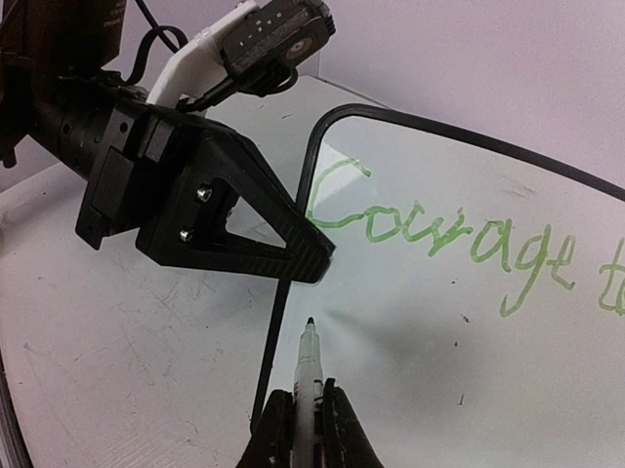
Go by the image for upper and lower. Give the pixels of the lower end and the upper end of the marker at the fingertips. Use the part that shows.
306,467 and 309,318
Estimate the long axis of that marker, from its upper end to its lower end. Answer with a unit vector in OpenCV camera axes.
(0.00, 0.22, -0.98)
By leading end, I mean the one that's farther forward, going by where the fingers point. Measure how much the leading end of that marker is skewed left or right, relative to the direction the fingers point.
1 degree right.
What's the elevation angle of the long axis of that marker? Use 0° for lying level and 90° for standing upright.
32 degrees.
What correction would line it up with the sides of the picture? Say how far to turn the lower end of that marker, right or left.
Turn it 1 degree right.
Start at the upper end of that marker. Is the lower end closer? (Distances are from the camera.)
Yes.
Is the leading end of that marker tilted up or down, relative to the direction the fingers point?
Down.
